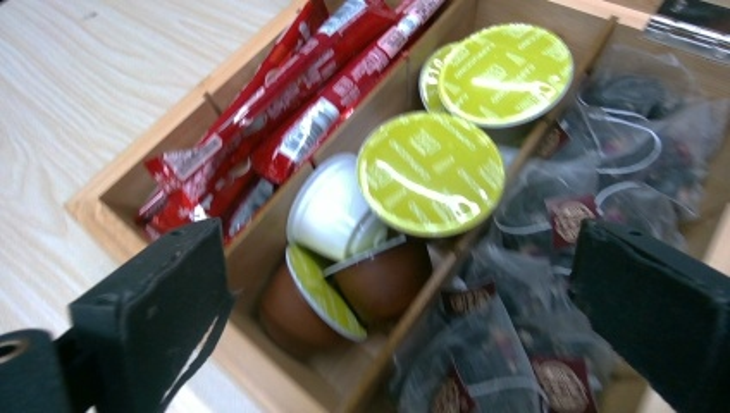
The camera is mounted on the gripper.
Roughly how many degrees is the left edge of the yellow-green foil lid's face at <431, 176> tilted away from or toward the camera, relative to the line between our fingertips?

away by 7°

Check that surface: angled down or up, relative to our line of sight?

up

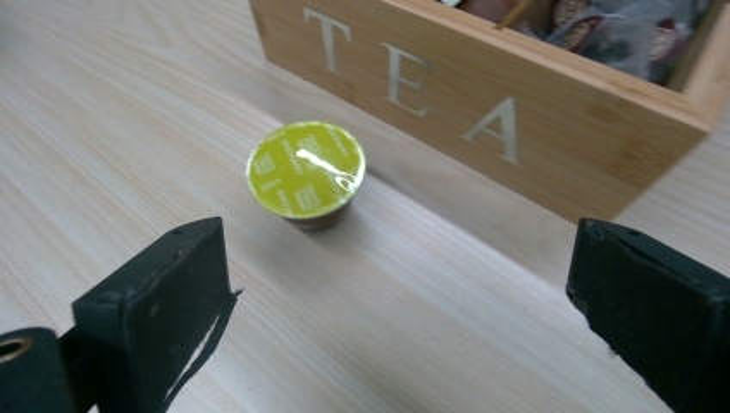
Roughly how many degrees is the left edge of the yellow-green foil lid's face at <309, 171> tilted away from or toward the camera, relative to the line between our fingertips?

toward by 1°

